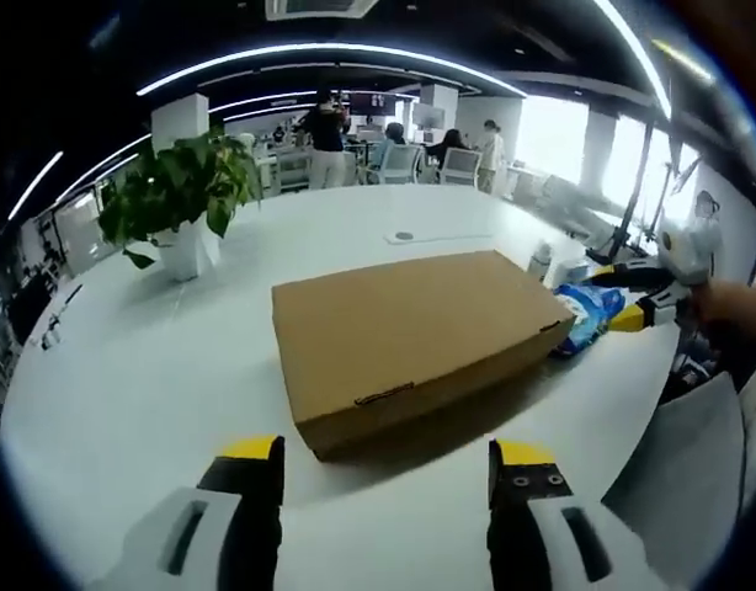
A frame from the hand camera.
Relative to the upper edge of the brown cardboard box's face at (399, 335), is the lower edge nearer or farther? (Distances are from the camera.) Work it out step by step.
Normal (right, down, forward): (0.01, -0.81, -0.59)
Result: nearer
